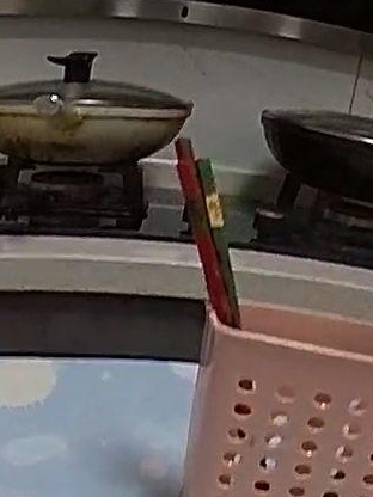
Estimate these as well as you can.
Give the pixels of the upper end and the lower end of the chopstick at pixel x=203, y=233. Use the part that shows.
x=178, y=138 and x=226, y=328
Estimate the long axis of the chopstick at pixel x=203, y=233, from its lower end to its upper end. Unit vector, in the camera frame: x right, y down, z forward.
x=-0.24, y=-0.96, z=-0.12
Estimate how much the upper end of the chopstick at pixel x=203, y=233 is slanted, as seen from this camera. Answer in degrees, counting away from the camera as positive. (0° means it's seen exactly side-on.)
-6
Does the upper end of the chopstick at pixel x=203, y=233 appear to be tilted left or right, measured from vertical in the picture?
left
